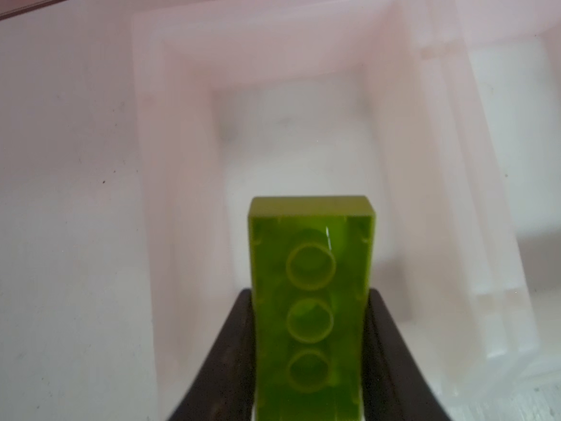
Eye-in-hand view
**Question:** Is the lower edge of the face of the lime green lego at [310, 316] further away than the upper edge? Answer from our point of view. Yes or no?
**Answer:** Yes.

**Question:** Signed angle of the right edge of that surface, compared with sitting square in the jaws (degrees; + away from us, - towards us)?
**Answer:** 0

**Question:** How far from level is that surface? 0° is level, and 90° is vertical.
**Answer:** 16 degrees.

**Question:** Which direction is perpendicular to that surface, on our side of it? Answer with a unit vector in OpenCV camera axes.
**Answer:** x=-0.07, y=0.33, z=-0.94

